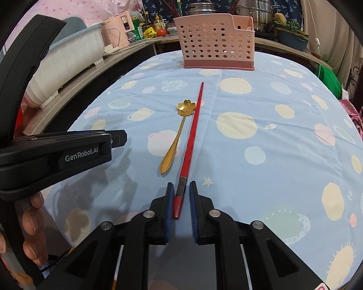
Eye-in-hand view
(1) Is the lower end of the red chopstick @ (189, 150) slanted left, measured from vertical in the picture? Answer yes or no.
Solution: Yes
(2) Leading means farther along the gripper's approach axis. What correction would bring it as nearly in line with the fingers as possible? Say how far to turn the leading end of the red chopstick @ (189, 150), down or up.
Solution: Turn it down by 40°
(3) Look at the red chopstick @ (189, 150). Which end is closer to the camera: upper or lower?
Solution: Lower
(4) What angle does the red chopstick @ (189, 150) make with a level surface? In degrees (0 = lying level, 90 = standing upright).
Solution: 0°
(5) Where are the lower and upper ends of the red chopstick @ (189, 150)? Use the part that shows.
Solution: (174, 219) and (202, 82)
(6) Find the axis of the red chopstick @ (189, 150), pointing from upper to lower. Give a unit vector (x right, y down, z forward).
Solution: [-0.19, 0.77, -0.61]
